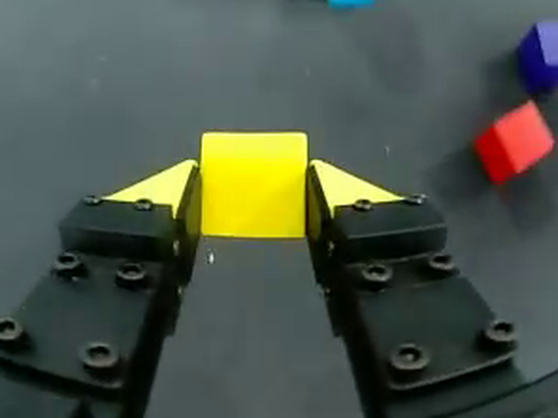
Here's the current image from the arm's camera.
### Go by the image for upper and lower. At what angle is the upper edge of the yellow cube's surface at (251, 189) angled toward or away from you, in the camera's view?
toward by 1 degree

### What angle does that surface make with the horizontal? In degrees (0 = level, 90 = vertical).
12 degrees

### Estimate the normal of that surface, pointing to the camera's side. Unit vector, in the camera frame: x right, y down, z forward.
x=0.03, y=0.07, z=-1.00

